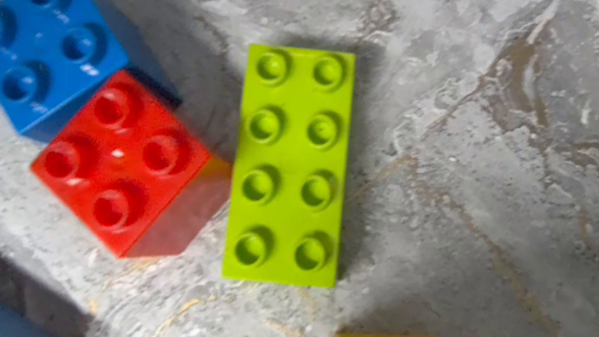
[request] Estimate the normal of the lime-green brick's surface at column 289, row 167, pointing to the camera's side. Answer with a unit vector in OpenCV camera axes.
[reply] [-0.11, -0.16, -0.98]
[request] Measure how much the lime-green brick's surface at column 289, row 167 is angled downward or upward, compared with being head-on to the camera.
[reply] Up by 10°.
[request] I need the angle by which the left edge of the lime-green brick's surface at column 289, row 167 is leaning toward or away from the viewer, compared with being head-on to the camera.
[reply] Away by 8°.
